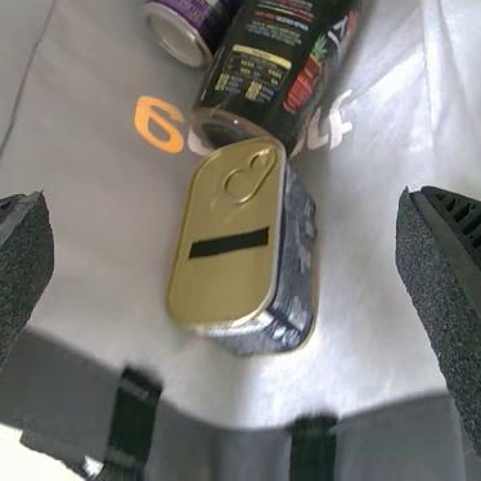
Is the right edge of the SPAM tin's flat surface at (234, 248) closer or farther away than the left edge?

closer

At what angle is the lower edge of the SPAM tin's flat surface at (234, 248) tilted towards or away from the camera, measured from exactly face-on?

20 degrees towards the camera

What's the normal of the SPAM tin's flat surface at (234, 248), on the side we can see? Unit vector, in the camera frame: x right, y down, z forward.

x=-0.34, y=-0.34, z=-0.88

